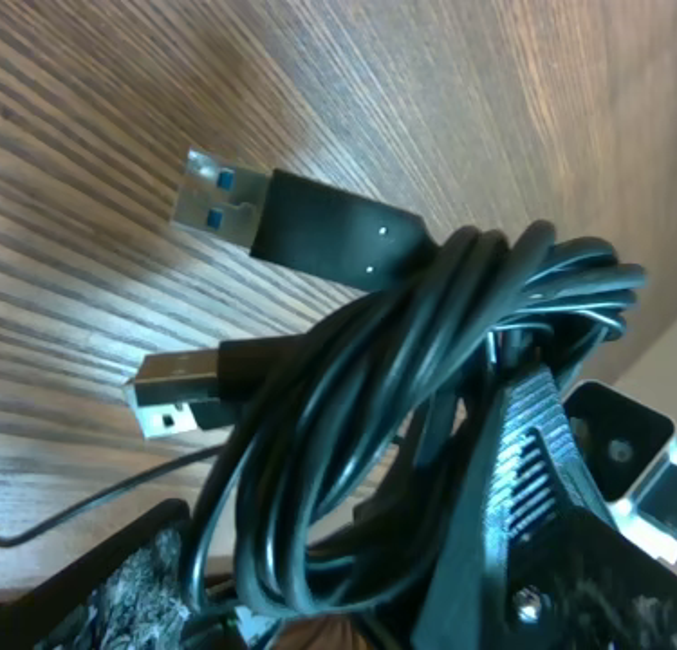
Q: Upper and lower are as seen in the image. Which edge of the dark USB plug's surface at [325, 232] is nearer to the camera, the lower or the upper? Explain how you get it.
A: Normal (right, down, forward): x=0.10, y=0.35, z=-0.93
Result: The upper edge
